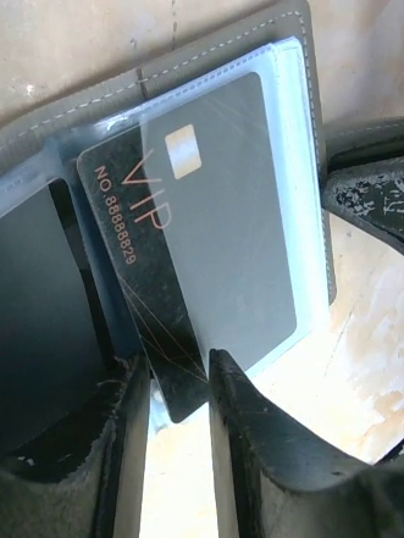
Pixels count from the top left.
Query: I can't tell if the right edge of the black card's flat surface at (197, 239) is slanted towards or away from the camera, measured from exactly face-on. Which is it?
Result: away from the camera
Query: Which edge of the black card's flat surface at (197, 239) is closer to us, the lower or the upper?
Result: the upper edge
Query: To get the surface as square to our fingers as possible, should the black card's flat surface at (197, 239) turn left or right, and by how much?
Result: turn it 41° left
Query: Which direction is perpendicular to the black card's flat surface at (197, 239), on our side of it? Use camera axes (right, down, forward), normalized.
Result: x=0.65, y=0.27, z=-0.71
